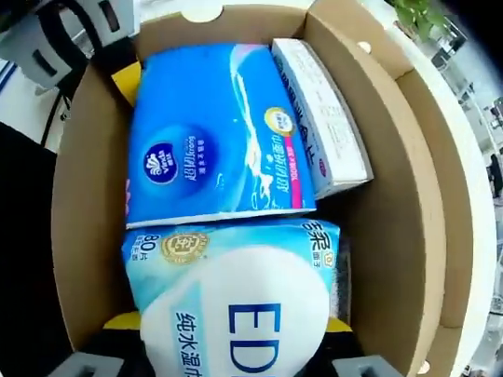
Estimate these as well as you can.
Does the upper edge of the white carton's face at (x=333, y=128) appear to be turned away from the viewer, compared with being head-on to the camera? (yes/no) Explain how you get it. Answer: Normal (right, down, forward): [0.06, -0.26, -0.96]
Result: yes
